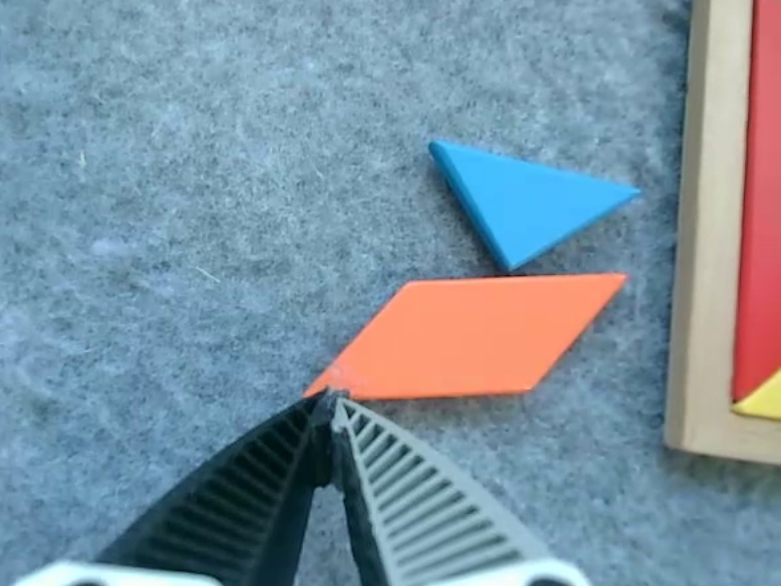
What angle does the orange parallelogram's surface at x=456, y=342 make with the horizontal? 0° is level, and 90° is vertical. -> 1 deg.
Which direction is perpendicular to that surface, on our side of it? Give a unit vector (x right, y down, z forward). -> (0.04, -0.13, -0.99)
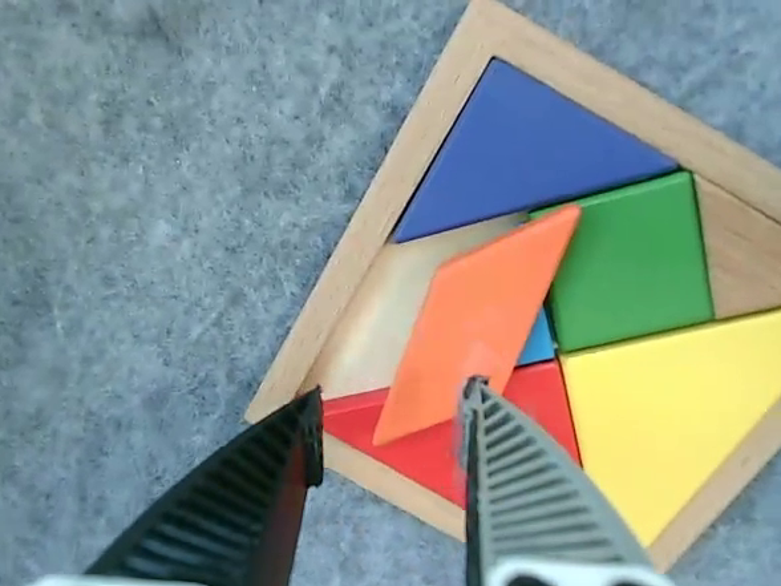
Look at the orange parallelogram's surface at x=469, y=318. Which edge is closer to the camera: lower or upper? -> The upper edge.
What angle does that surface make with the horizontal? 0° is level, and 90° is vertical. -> 3 deg.
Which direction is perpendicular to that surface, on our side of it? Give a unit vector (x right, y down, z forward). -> (-0.07, 0.27, -0.96)
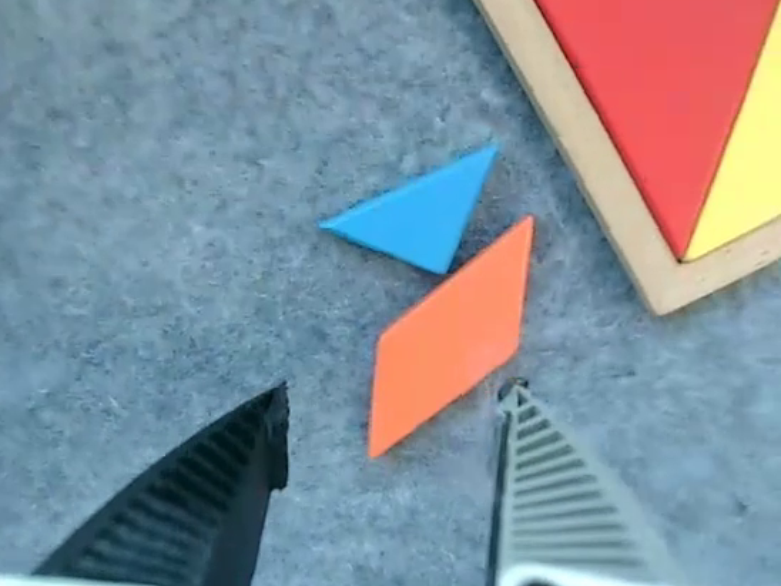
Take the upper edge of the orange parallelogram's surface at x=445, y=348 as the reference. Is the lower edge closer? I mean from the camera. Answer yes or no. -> No.
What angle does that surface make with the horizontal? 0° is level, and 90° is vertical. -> 1 deg.
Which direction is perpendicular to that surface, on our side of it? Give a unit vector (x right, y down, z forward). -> (-0.06, 0.19, -0.98)
